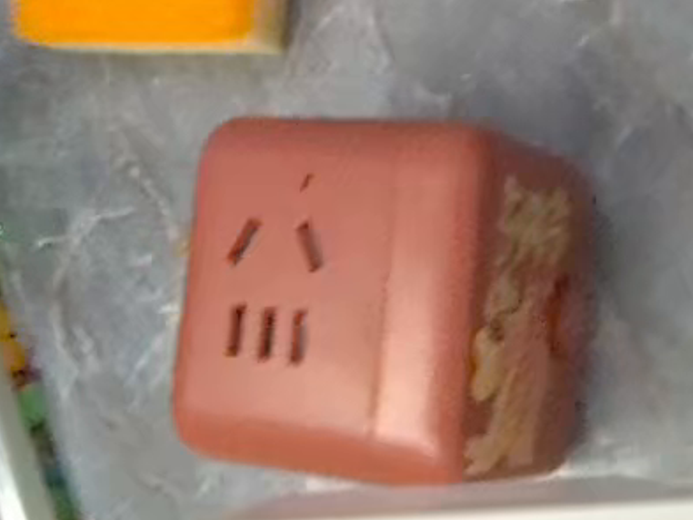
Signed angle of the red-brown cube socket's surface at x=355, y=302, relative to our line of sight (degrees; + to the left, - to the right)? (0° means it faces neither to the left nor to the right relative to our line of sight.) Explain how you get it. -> Normal (right, down, forward): (-0.48, -0.05, -0.88)
Result: 28
